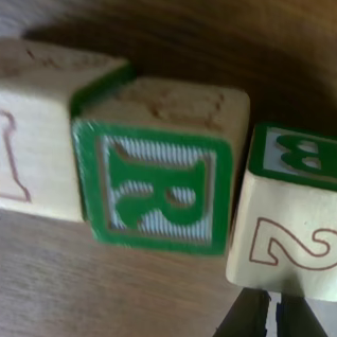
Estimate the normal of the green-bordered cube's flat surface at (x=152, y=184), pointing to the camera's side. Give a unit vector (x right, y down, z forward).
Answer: [-0.29, 0.48, -0.83]
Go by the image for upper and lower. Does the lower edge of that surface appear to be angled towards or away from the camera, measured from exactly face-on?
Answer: Away
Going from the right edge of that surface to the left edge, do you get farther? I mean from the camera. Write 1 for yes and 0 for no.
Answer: 1
